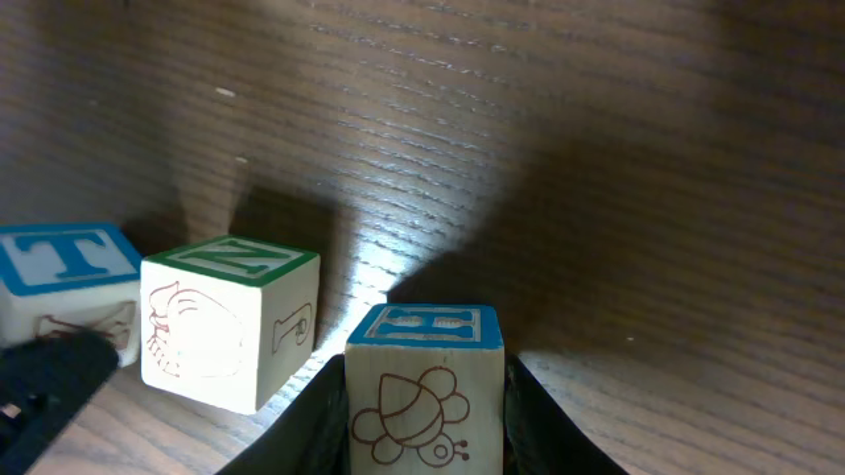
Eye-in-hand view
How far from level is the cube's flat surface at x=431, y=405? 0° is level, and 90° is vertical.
12°
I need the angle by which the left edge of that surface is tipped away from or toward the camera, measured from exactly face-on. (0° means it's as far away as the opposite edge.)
4° away
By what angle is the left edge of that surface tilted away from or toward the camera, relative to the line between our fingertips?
5° away
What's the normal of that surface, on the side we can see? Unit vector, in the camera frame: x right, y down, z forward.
[-0.09, 0.04, -1.00]
